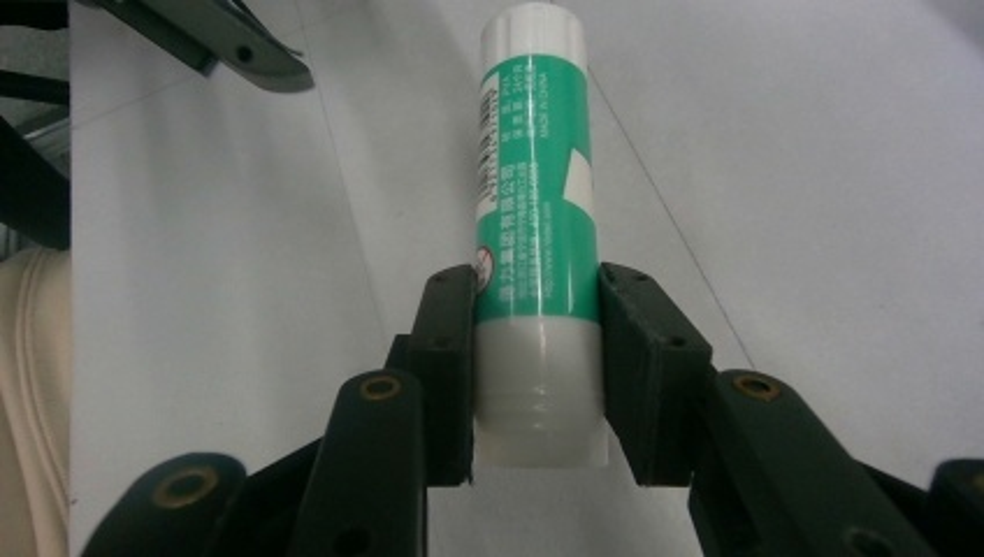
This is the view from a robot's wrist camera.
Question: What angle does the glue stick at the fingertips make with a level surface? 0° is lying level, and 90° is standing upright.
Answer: 3 degrees.

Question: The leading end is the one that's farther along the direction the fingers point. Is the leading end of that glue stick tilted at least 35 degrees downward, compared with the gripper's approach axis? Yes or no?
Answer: No.

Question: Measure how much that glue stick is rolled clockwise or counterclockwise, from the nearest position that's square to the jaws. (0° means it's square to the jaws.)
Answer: 1 degree CCW.

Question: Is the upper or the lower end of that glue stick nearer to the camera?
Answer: Lower.

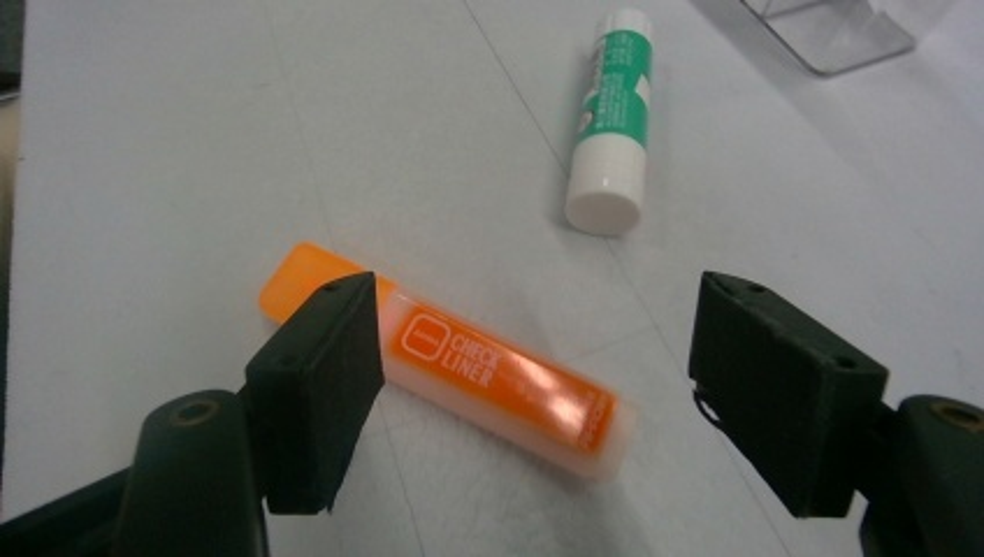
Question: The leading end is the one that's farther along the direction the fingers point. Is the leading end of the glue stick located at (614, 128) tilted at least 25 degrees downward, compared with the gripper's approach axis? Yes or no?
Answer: No.

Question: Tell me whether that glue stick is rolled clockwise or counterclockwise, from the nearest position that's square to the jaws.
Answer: CW.

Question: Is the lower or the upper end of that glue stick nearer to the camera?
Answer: Lower.

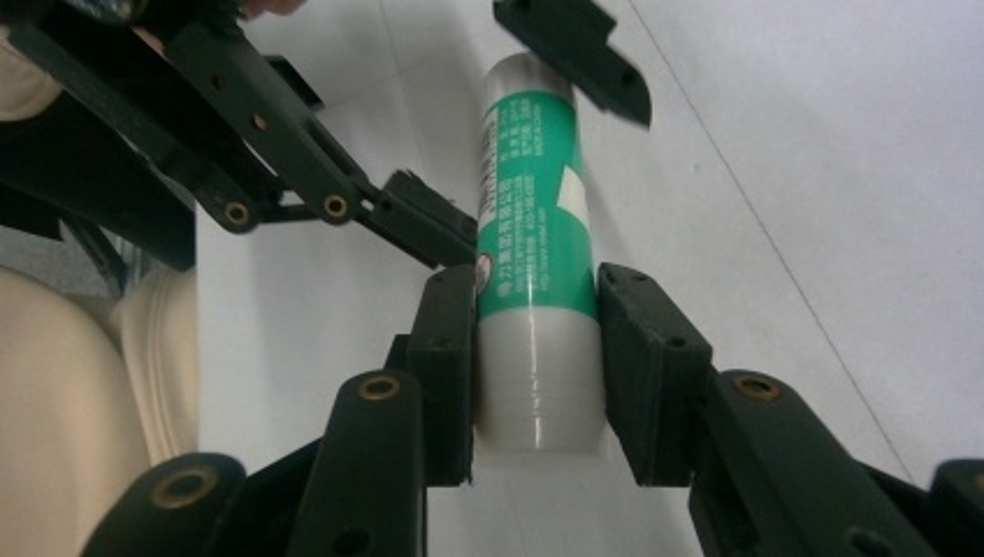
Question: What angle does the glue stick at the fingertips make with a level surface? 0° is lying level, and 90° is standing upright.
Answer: 7 degrees.

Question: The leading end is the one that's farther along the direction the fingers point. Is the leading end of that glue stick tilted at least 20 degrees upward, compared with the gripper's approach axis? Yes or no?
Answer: Yes.

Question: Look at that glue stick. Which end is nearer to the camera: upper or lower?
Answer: Lower.

